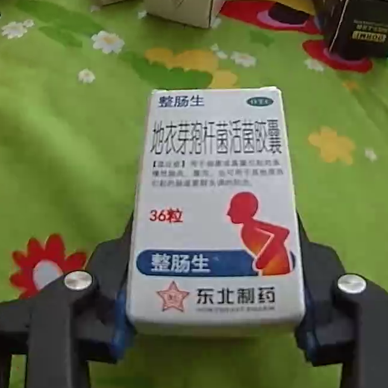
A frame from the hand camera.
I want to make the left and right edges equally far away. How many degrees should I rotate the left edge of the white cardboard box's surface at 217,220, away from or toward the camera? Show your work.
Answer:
Normal (right, down, forward): [-0.09, -0.43, -0.90]
Result: turn it 2 degrees toward the camera
